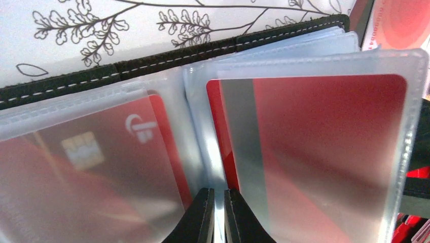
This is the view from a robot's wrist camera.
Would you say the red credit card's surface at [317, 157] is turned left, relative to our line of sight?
yes
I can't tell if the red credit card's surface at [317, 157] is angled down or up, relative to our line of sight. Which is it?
down
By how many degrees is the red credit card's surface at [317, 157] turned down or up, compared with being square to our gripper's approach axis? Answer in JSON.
{"direction": "down", "degrees": 7}
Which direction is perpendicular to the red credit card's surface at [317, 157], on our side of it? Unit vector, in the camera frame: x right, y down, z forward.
(-0.56, 0.45, -0.70)
